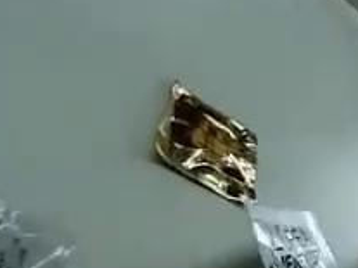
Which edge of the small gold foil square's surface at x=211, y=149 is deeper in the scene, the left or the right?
right
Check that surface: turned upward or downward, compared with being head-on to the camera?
up
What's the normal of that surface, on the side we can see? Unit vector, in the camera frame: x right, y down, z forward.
(0.53, -0.59, -0.61)
